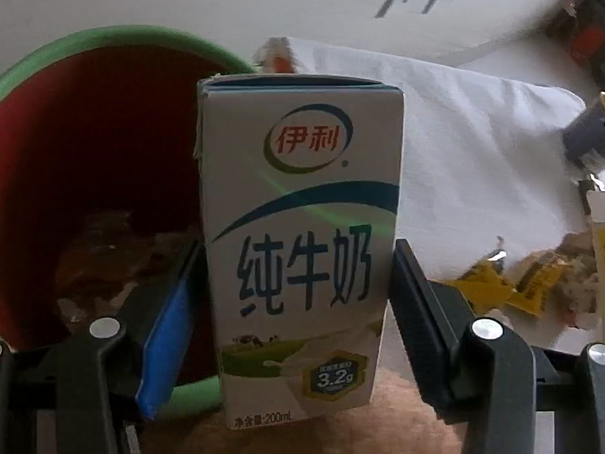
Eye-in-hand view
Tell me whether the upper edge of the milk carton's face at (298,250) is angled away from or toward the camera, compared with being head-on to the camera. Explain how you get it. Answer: Normal (right, down, forward): [0.23, 0.39, -0.89]
Result: toward
